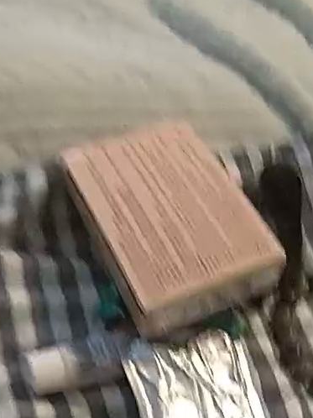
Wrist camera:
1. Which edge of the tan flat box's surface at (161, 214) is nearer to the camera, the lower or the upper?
lower
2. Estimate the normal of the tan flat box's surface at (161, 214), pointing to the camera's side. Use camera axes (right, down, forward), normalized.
(-0.07, -0.67, -0.74)
